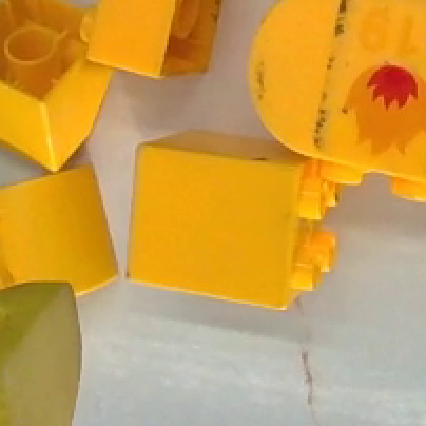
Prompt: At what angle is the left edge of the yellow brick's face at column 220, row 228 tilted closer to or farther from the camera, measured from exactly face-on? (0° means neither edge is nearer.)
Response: 19 degrees farther

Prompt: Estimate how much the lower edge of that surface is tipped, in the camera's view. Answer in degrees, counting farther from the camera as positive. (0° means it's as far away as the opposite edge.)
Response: 13

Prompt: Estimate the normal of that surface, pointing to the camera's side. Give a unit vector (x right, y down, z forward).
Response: [-0.32, 0.19, -0.93]

